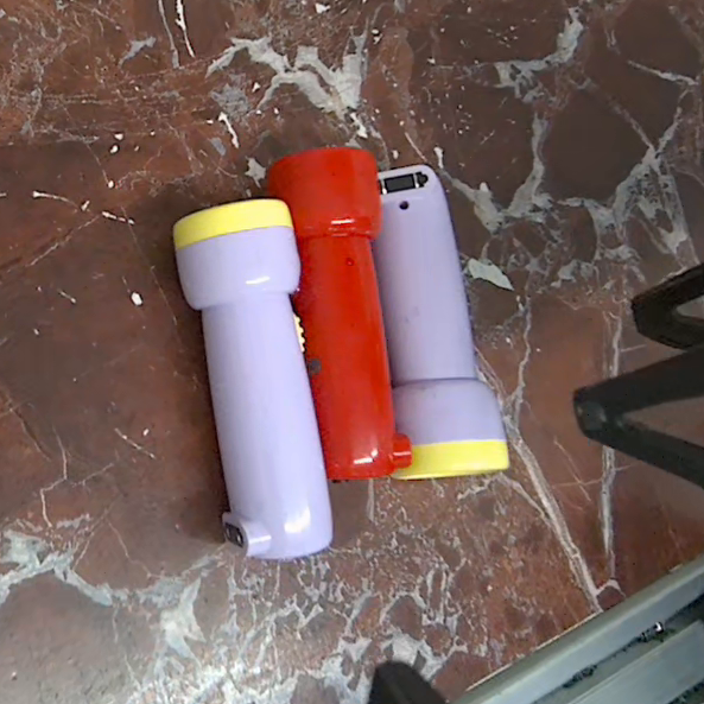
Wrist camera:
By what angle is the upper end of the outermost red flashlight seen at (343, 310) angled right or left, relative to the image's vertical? 5° left.
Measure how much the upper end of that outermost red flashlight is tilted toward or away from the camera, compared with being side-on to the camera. 5° away.
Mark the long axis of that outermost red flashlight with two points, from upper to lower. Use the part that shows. (329, 147) and (358, 479)
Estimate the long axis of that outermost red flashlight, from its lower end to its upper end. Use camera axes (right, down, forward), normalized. x=-0.07, y=-1.00, z=0.03
